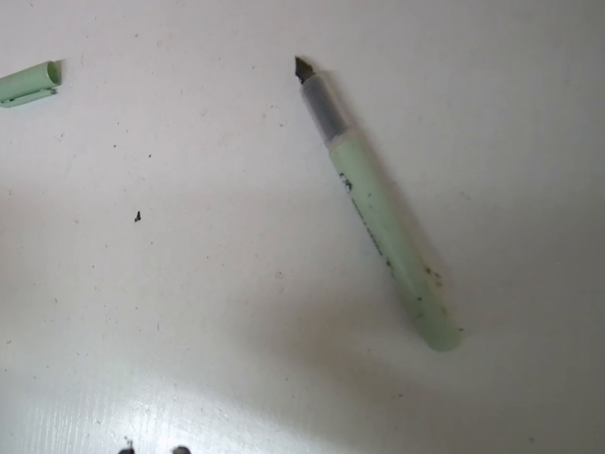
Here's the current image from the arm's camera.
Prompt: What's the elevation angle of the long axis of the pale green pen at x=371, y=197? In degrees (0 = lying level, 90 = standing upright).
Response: 0 degrees

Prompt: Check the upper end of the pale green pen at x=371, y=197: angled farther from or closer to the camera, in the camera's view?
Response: farther

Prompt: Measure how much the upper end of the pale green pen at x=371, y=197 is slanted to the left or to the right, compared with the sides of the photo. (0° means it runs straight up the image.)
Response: left by 27 degrees

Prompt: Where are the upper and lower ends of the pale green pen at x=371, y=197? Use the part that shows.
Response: x=299, y=54 and x=447, y=350

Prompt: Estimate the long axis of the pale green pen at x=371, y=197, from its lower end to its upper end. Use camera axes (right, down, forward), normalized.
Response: (-0.41, -0.89, 0.19)

